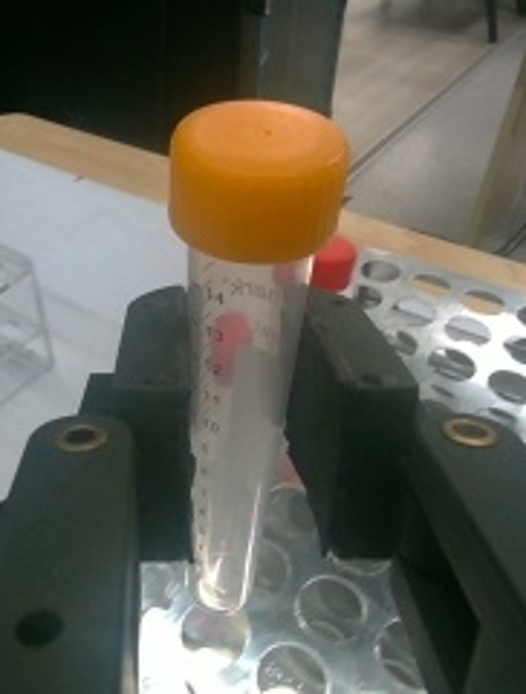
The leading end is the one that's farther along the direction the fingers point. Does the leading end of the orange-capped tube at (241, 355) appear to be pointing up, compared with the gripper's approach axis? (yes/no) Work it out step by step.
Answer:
Ends: lower (222, 609); upper (259, 101)
Axis, upper to lower (right, down, forward): (-0.08, 0.73, 0.68)
Fingers: (-0.11, -0.31, 0.95)
Result: no
